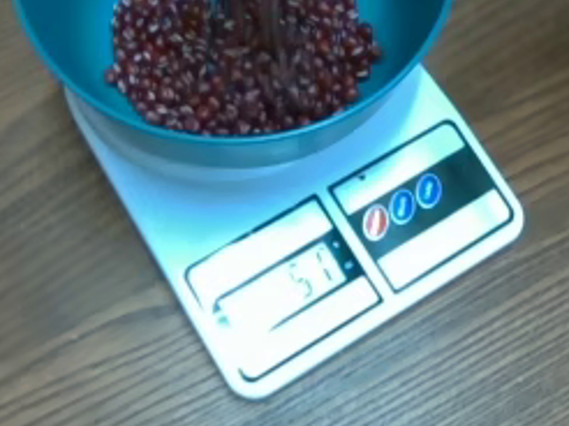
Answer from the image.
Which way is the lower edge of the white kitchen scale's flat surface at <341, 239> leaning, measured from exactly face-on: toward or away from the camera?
toward the camera

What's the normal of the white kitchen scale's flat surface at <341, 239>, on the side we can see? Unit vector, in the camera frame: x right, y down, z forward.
(0.05, -0.25, -0.97)

